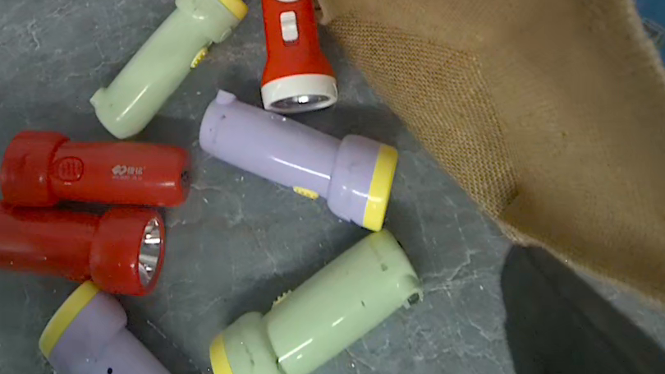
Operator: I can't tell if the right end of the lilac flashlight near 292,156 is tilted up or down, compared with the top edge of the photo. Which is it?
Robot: down
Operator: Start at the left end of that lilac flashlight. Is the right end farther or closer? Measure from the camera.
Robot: closer
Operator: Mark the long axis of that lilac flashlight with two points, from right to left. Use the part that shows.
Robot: 389,196 and 202,119
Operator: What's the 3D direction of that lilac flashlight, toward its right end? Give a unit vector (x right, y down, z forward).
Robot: x=0.93, y=0.33, z=-0.15
